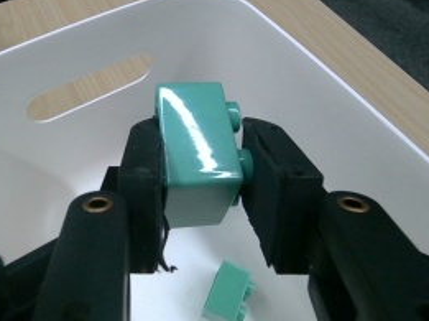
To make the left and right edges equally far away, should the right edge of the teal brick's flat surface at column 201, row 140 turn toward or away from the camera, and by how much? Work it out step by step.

Normal (right, down, forward): [0.15, -0.46, -0.88]
Result: turn it 8 degrees toward the camera

